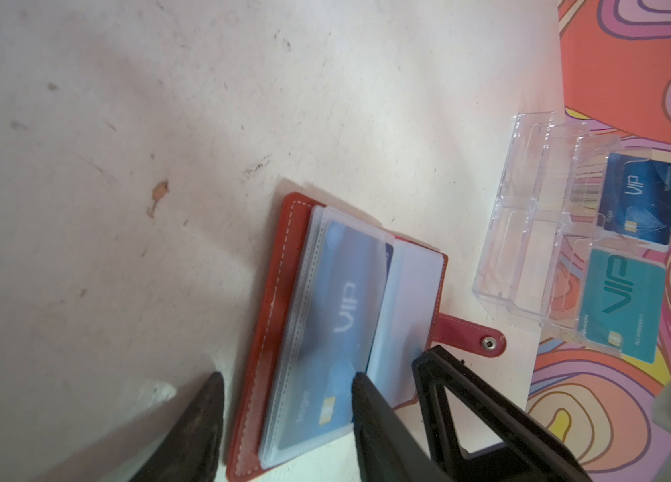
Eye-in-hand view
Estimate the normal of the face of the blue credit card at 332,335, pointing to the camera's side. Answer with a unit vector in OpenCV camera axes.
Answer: [0.75, 0.14, -0.65]
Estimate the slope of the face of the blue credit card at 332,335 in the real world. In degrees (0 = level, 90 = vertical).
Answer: 1 deg.
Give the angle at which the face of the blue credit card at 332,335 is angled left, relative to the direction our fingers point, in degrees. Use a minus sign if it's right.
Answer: -40
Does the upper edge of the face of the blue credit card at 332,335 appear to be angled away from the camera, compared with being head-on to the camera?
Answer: Nope.
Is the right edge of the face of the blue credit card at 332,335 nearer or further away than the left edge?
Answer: Further away.
